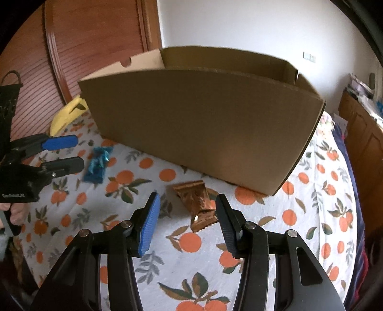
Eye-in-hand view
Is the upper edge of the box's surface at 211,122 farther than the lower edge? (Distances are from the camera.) No
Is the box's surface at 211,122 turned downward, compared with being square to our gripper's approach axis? Yes
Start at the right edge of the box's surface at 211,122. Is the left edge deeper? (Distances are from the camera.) Yes
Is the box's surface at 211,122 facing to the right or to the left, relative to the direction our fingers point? To the left
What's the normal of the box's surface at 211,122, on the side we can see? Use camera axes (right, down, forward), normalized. (-0.43, 0.69, -0.59)
